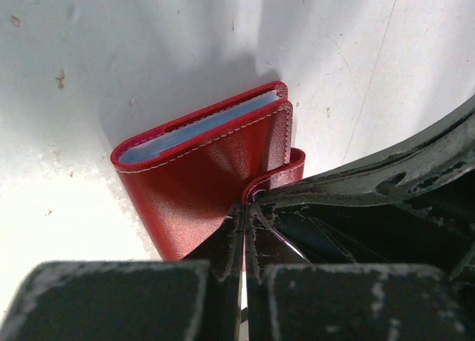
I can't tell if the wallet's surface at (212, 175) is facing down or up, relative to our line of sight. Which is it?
Down.
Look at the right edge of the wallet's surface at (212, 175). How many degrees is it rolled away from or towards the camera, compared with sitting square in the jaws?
Away by 32 deg.
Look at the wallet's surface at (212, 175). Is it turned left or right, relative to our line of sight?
Right.
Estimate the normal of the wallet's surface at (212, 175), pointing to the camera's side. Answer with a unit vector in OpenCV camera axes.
(0.51, 0.51, -0.69)
